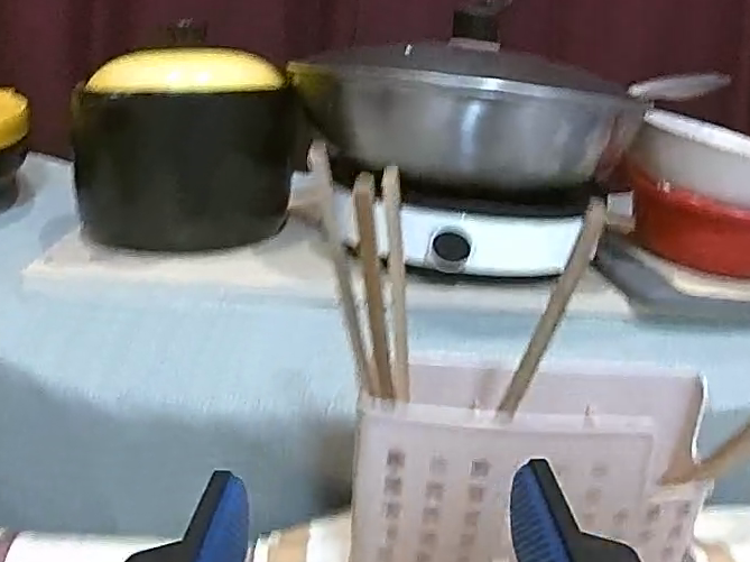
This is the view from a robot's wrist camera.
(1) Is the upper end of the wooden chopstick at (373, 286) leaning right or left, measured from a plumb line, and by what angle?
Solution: 9° left
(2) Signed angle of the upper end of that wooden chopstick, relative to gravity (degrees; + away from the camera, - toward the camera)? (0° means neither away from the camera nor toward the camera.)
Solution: -16
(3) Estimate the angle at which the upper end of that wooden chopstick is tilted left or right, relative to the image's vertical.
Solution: 6° left
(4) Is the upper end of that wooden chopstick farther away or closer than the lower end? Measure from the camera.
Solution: closer
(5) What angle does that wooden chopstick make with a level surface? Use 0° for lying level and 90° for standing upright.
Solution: 72°
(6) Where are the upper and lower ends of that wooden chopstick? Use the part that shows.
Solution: (360, 172) and (385, 400)
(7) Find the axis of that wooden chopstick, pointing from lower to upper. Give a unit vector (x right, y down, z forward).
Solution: x=-0.09, y=-0.84, z=-0.54
